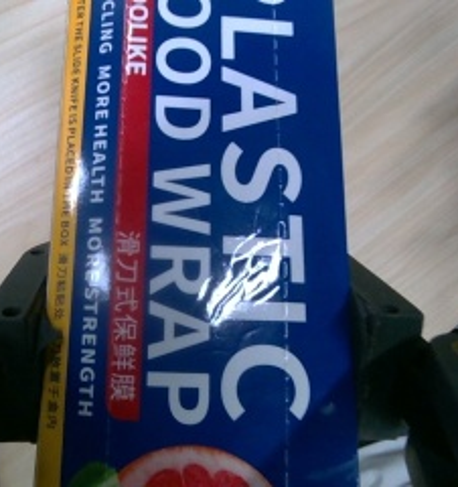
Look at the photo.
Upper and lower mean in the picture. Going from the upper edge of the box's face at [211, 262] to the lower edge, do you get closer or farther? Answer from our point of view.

closer

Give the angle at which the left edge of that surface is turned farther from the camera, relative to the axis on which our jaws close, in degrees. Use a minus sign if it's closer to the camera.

-2

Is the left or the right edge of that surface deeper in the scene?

right

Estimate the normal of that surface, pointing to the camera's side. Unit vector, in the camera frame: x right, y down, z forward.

x=0.24, y=-0.22, z=-0.95

